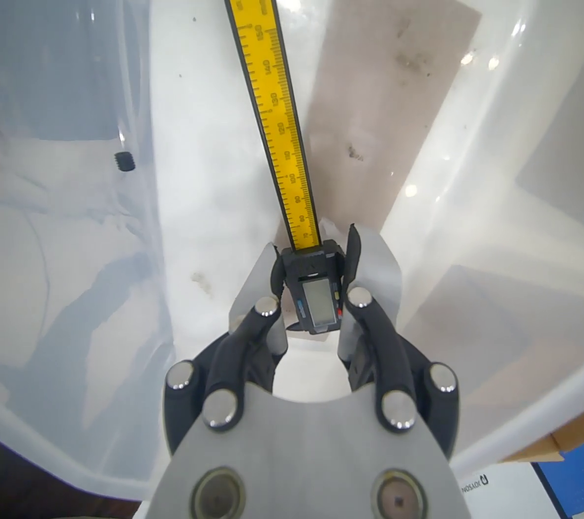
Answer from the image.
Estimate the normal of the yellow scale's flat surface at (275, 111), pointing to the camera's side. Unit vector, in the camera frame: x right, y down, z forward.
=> x=0.06, y=0.60, z=-0.79
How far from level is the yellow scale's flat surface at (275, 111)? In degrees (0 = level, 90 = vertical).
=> 4 deg.
